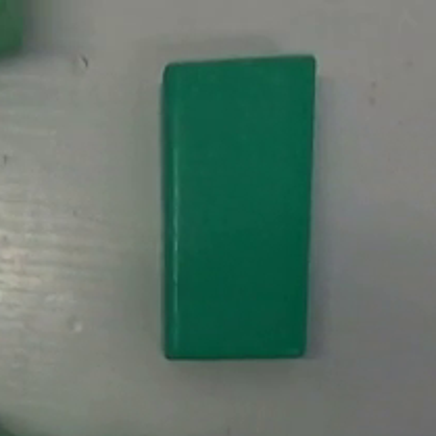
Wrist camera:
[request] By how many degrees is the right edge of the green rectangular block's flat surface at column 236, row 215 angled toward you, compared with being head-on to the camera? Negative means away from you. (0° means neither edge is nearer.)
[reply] -6
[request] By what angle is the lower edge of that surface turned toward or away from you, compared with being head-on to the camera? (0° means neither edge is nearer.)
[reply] toward me by 6°
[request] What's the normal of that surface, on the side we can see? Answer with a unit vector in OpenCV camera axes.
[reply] [0.09, -0.10, -0.99]
